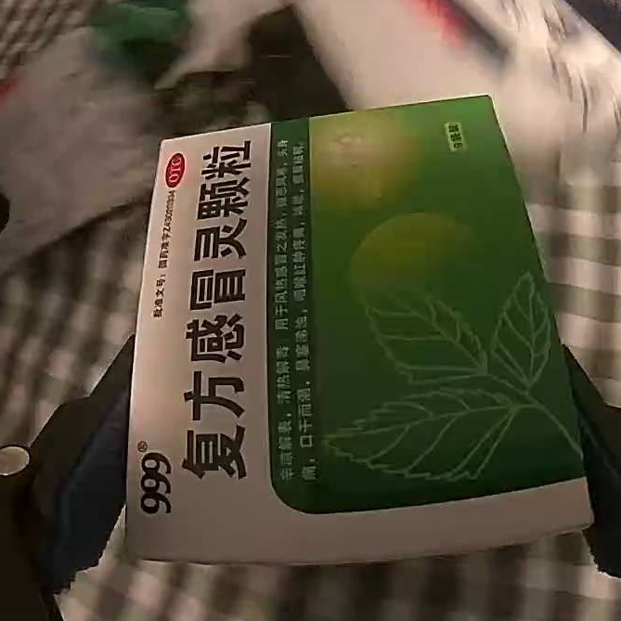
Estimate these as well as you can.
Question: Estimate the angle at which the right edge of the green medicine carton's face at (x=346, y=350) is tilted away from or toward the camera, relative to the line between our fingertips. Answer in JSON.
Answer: {"direction": "toward", "degrees": 8}

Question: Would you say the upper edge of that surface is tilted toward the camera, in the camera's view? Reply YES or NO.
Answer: NO

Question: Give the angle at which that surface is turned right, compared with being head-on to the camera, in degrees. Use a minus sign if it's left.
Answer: -8

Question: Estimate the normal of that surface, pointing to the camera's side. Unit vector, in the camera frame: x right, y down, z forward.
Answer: x=-0.19, y=-0.39, z=-0.90

